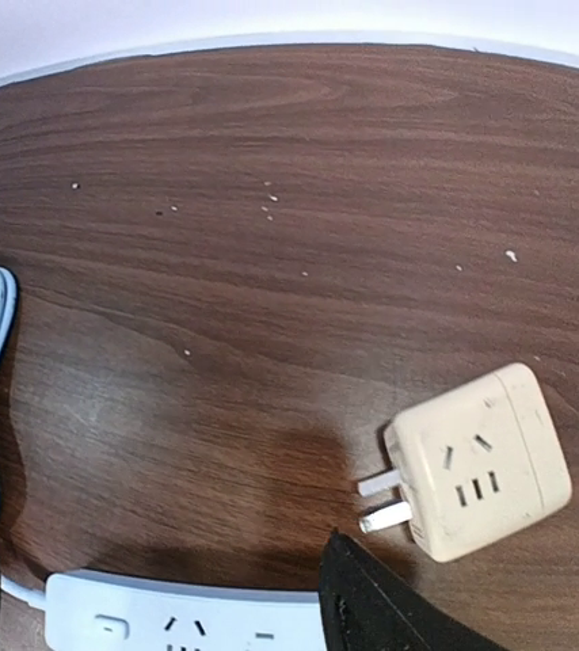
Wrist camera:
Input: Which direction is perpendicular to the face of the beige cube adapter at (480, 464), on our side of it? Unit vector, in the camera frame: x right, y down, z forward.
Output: x=-0.13, y=-0.32, z=-0.94
